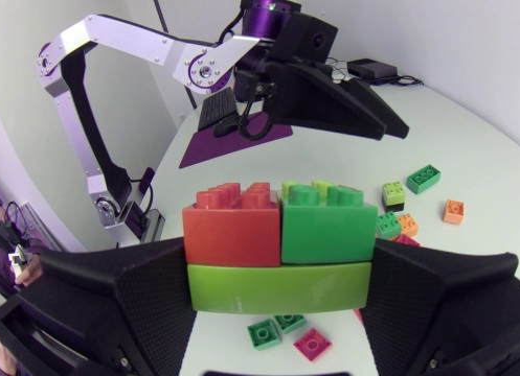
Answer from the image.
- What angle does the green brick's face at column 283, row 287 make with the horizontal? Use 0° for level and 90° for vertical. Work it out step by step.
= Normal (right, down, forward): x=-0.06, y=0.09, z=-0.99
Up: x=-0.30, y=-0.74, z=-0.60
Result: 57°
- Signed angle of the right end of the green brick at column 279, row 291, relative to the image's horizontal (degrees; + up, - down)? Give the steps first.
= Ends: right column 372, row 283; left column 187, row 288
Result: 2
